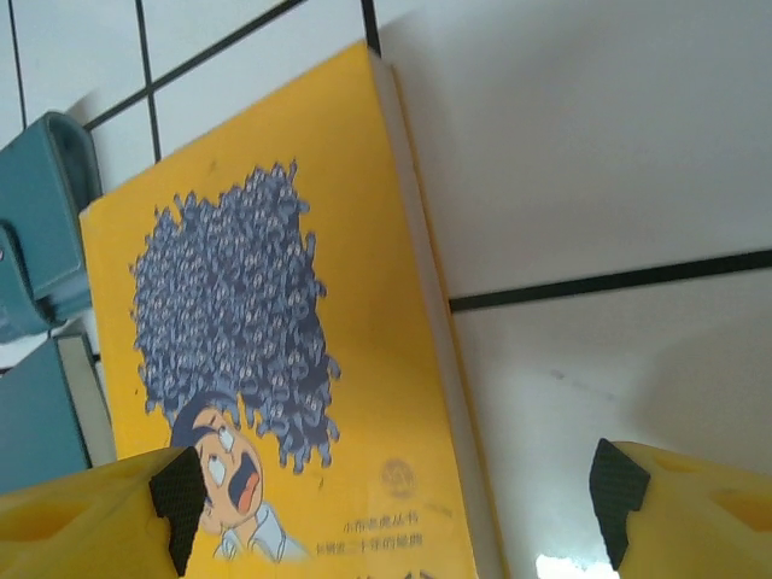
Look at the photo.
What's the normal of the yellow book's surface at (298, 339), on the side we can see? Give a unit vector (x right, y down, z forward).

(-0.51, 0.03, -0.86)

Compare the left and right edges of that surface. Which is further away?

left

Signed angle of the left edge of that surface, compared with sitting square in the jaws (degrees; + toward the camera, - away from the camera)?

-30

